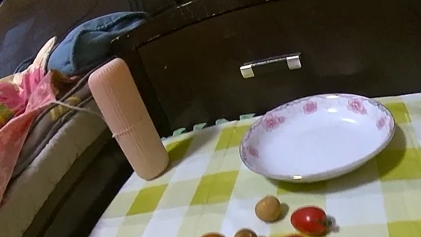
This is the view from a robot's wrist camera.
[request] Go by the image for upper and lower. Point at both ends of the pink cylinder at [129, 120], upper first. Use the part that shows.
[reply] [103, 65] and [158, 175]
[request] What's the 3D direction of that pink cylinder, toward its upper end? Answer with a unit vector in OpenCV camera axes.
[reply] [-0.34, -0.86, -0.38]
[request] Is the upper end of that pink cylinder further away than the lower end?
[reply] nope
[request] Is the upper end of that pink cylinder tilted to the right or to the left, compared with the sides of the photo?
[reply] left
